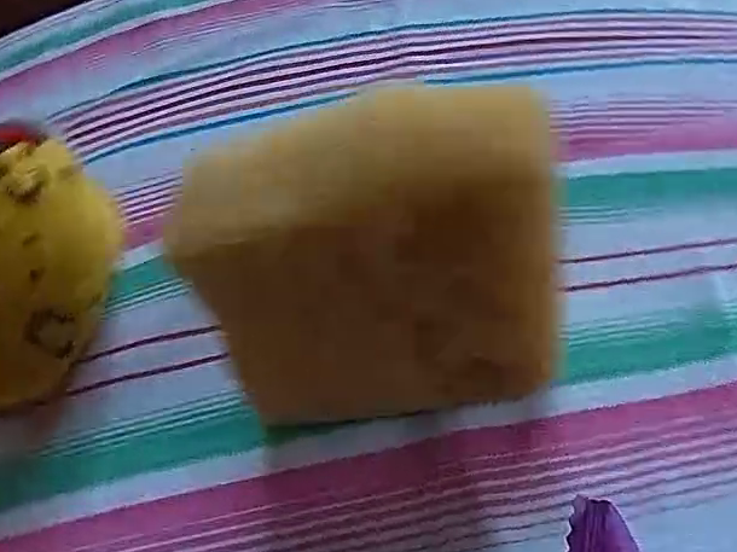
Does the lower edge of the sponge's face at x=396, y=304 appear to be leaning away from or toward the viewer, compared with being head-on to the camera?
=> Away
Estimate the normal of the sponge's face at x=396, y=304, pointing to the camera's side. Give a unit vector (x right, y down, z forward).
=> (-0.02, 0.81, -0.59)
